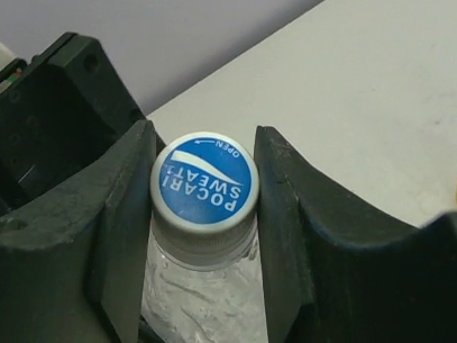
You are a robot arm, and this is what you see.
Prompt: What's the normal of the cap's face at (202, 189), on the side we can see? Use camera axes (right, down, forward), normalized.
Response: [0.02, -0.32, -0.95]

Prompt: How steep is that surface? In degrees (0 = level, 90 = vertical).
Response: 18 degrees

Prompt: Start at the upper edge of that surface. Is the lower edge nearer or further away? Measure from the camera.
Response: Nearer

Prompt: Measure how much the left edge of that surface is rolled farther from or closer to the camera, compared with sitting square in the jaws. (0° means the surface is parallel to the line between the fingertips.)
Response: Farther by 1 degree

